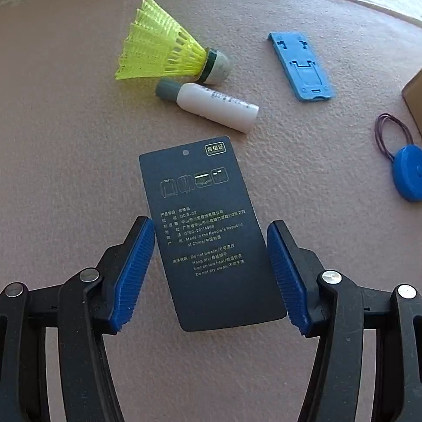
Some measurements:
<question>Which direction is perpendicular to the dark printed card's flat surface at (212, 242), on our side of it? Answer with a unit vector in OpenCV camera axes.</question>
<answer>[-0.02, -0.18, -0.98]</answer>
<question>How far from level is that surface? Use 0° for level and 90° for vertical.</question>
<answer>8°</answer>
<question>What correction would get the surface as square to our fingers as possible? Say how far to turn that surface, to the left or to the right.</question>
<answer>turn it 3° right</answer>
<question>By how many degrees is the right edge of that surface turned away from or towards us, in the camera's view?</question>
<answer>1° towards</answer>
